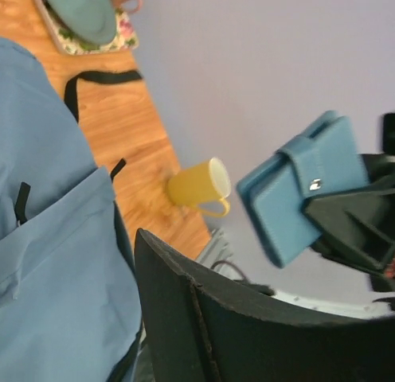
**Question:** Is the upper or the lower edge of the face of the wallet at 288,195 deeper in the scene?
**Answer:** Lower.

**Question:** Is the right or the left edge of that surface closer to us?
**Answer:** Left.

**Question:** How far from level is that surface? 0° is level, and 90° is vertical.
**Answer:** 38°.

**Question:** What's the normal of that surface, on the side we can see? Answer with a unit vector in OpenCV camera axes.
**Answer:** x=0.61, y=0.17, z=-0.78

